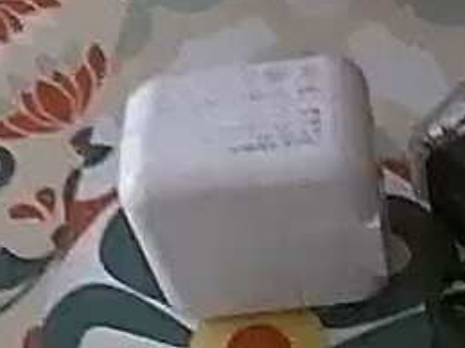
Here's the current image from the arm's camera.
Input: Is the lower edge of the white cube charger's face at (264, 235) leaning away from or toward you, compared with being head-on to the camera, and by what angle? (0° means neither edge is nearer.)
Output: away by 52°
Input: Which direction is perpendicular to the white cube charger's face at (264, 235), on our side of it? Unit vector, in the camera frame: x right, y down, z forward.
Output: (-0.02, 0.75, -0.66)
